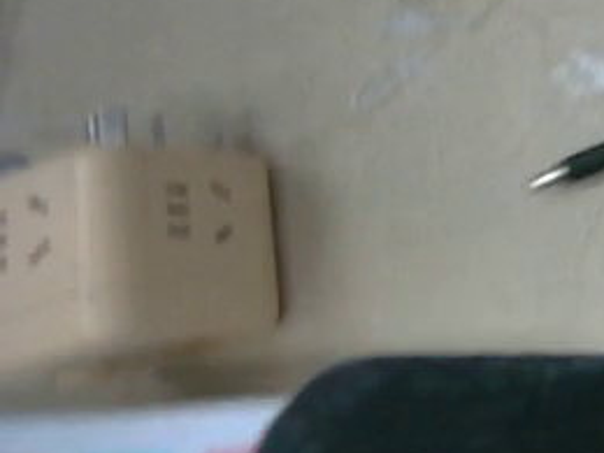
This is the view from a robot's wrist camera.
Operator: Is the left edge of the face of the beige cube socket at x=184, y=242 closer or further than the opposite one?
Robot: closer
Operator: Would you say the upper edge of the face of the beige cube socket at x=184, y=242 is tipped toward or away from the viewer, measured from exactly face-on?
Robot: away from the viewer
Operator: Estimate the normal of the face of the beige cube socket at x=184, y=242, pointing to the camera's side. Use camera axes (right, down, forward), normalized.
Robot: [0.70, -0.21, -0.68]
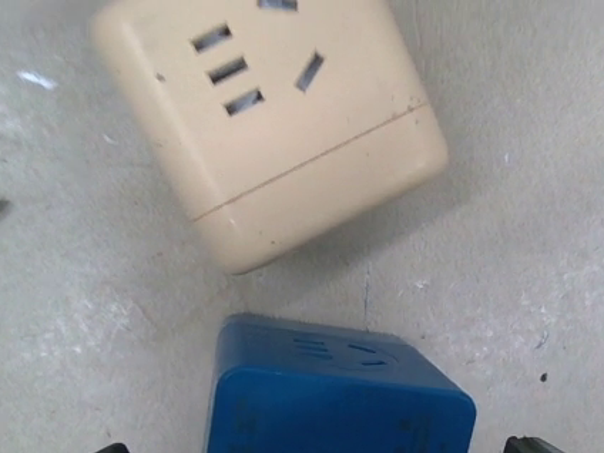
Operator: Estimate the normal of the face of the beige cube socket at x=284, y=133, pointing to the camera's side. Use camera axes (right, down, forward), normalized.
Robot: [0.05, 0.05, -1.00]
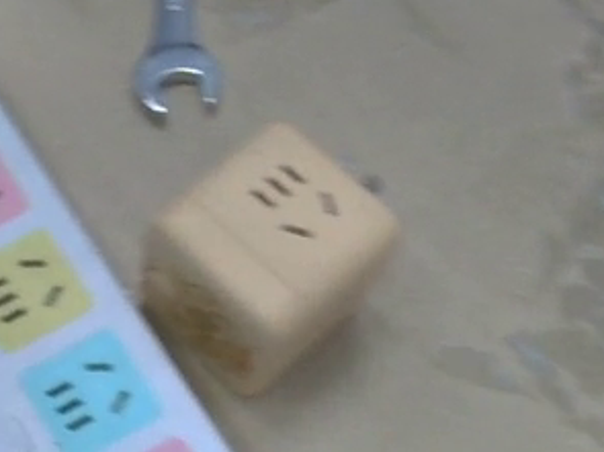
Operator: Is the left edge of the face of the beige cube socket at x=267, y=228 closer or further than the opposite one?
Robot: closer
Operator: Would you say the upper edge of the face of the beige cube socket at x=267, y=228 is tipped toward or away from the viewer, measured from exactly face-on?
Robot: away from the viewer
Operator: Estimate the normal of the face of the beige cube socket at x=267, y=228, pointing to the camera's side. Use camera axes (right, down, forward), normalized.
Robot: [0.20, -0.49, -0.85]
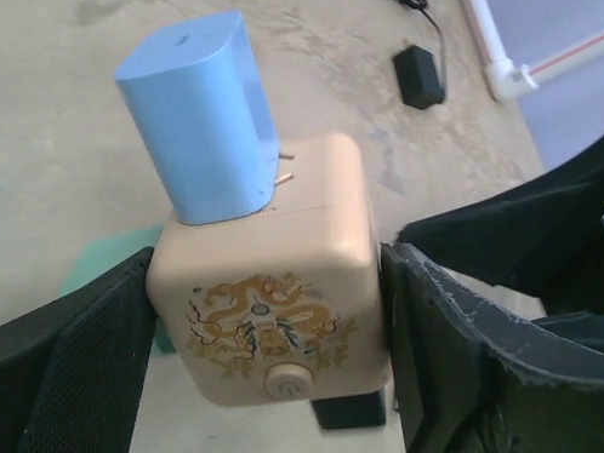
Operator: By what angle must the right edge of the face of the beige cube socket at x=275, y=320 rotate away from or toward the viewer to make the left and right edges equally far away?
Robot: turn it away from the viewer by 5°
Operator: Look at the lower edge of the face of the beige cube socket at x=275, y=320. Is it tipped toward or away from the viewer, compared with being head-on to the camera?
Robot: away from the viewer
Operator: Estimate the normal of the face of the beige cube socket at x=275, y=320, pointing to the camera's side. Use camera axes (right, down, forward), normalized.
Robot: [-0.02, 0.54, -0.84]
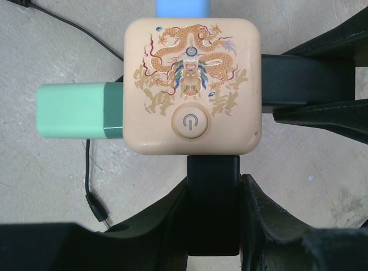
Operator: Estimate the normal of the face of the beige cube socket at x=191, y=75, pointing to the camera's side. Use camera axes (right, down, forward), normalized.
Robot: [-0.16, -0.04, -0.99]
